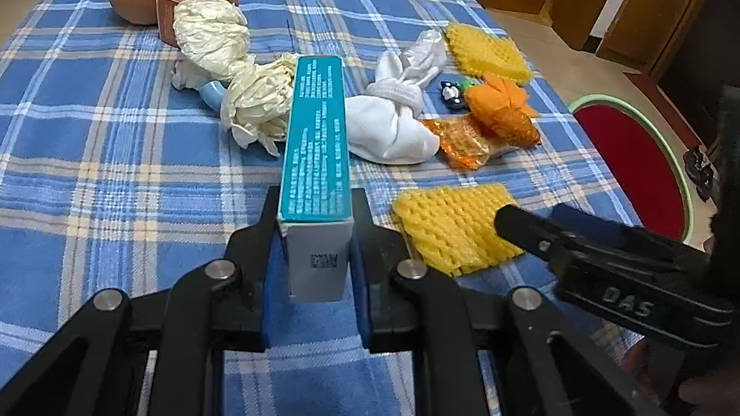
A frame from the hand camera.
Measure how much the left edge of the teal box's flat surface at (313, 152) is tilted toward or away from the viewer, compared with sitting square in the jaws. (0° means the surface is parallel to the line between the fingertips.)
1° away from the viewer
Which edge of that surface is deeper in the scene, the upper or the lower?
the upper edge
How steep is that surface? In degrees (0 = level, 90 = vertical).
11°
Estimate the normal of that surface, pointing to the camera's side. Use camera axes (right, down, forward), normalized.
x=0.10, y=-0.56, z=-0.82
